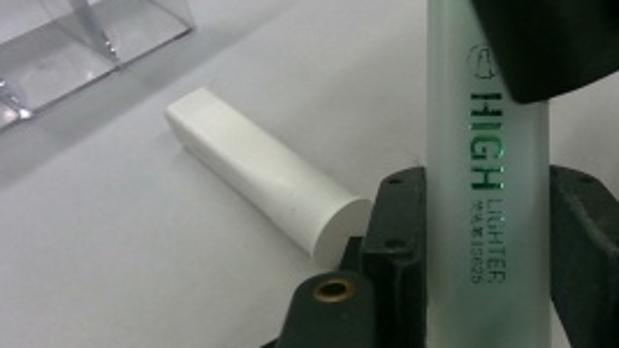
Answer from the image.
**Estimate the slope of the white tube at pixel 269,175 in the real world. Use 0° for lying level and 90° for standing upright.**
3 degrees

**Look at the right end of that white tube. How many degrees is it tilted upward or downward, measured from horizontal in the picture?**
downward by 38 degrees

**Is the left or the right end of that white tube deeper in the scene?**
the left end

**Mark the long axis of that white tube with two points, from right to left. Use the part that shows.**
355,243 and 174,101

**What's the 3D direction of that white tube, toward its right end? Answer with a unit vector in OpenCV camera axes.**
(0.63, 0.48, -0.61)

